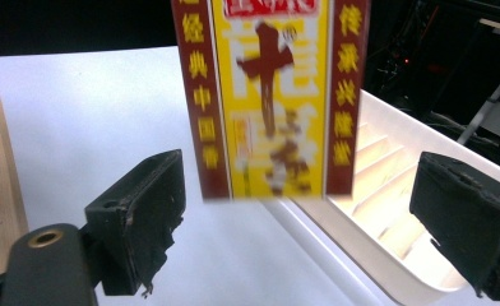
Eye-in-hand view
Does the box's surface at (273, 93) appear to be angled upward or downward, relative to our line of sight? Down
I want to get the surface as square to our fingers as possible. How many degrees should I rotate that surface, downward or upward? Turn it up by 3 degrees
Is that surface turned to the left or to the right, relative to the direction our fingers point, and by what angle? Right by 1 degree
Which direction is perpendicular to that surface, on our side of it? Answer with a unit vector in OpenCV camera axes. x=-0.05, y=0.36, z=-0.93
